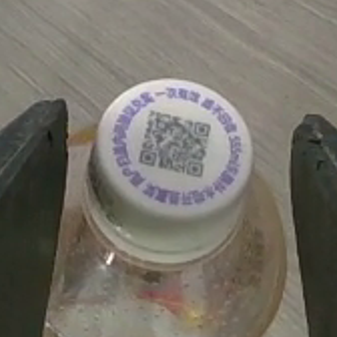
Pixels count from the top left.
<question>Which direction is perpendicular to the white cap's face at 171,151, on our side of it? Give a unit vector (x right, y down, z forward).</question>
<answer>[0.12, -0.39, -0.91]</answer>
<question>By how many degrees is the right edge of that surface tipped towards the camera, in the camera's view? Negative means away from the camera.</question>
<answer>-8</answer>
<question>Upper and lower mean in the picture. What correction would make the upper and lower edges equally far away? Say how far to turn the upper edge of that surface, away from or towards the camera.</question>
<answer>turn it towards the camera by 24 degrees</answer>
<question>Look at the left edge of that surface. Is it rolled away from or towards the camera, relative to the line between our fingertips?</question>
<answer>towards the camera</answer>
